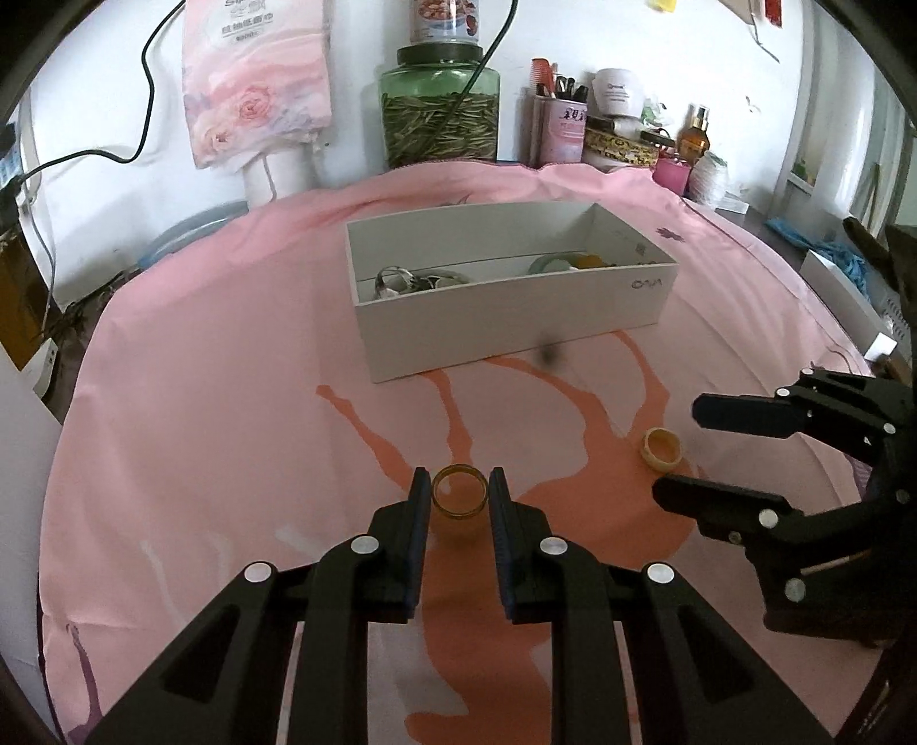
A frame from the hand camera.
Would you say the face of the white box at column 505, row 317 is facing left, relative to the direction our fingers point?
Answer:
nope
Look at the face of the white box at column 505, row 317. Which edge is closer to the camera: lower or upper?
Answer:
the upper edge
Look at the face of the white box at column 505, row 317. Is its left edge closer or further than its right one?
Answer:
closer
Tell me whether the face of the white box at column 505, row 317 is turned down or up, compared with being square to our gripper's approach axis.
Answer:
down
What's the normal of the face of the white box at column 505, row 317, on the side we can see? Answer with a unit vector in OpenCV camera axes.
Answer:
(0.31, 0.70, -0.65)
